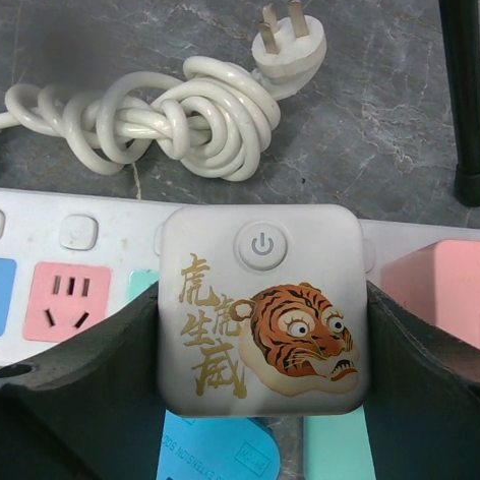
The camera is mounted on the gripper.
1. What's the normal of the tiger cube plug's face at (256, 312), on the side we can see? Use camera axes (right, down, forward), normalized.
(-0.06, -0.21, -0.98)
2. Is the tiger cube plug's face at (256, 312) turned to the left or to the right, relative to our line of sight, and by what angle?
To the left by 2°.
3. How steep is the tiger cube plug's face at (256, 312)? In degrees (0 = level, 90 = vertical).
3°.
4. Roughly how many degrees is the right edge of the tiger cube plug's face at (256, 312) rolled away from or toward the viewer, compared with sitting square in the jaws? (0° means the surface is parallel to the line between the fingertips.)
0°.
